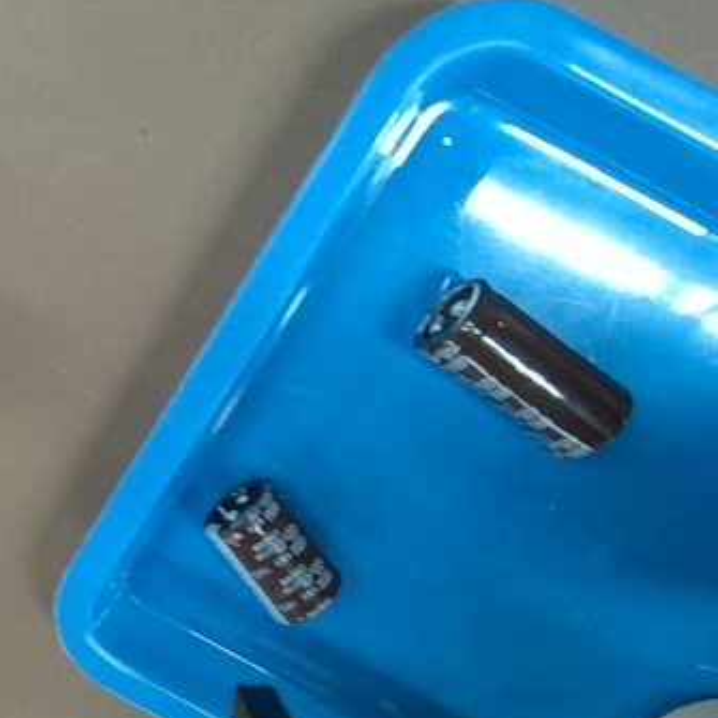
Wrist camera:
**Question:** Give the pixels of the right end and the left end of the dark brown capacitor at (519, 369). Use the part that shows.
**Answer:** (606, 441) and (439, 302)

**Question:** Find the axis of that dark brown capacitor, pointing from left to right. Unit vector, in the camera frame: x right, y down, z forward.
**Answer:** x=0.72, y=0.63, z=0.28

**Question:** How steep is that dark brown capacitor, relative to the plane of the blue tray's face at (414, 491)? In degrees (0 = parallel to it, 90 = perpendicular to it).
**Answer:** 1°.

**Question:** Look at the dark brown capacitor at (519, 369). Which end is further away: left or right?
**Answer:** The right end.

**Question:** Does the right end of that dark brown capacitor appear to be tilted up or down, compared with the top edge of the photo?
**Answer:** Down.

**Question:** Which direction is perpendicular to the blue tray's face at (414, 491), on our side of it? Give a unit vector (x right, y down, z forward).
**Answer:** x=0.18, y=0.25, z=-0.95

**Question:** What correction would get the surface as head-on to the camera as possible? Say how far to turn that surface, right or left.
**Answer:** Turn it 14° left.

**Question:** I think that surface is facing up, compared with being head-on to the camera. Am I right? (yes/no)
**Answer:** No.

